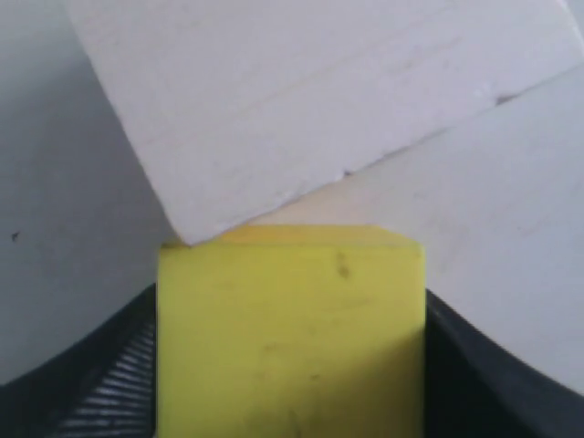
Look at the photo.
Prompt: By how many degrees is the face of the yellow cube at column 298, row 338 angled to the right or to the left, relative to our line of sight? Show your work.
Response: Normal (right, down, forward): x=0.04, y=0.08, z=-1.00
Result: to the right by 3 degrees

